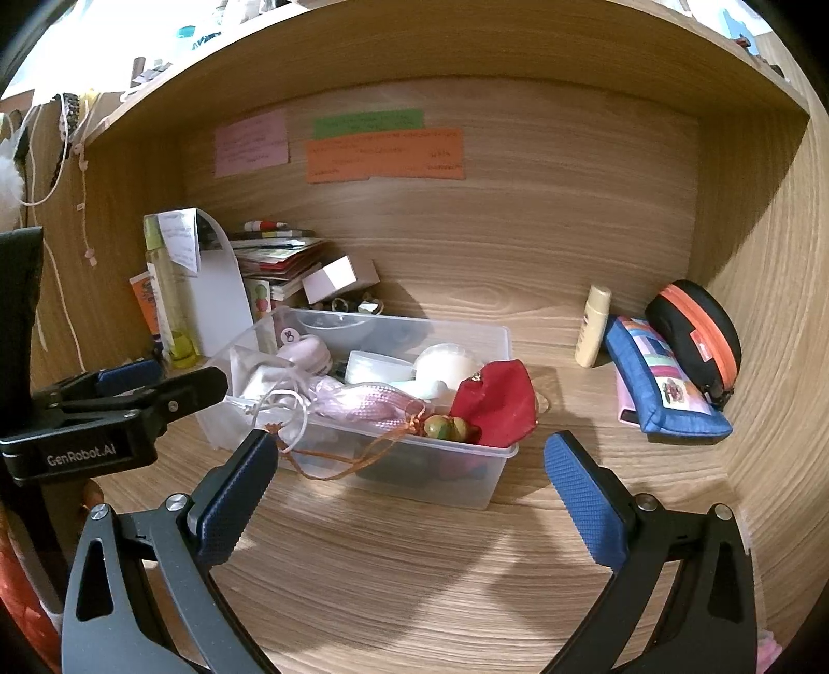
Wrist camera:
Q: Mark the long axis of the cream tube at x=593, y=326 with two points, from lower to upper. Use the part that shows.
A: x=583, y=366 and x=601, y=286
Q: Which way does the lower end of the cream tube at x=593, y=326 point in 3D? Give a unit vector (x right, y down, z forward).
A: x=0.04, y=0.88, z=0.48
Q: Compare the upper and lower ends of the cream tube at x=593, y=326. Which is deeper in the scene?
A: Lower
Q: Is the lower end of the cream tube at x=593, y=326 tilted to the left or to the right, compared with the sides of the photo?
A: Left
